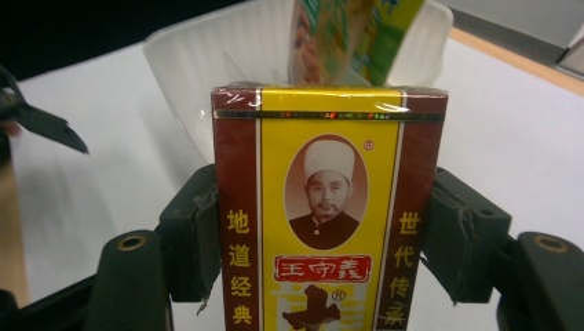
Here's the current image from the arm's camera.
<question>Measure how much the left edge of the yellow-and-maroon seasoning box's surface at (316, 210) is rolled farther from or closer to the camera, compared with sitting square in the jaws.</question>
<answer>0 degrees</answer>
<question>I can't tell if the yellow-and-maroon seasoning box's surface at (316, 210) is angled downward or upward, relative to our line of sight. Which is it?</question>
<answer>downward</answer>
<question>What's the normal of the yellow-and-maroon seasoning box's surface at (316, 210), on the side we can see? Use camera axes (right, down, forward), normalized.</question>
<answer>(0.00, 0.28, -0.96)</answer>
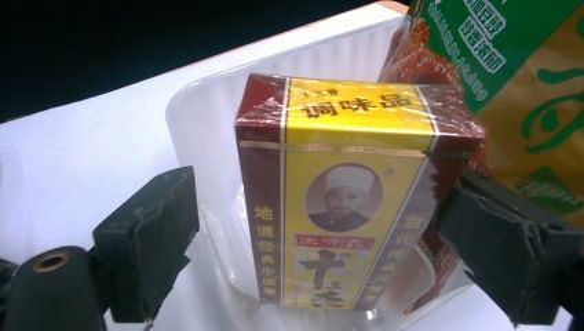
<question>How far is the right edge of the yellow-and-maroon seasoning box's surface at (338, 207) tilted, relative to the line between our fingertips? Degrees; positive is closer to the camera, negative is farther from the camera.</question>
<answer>3</answer>
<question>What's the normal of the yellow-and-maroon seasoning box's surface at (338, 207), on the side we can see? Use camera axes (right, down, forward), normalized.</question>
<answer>(-0.04, 0.70, -0.71)</answer>
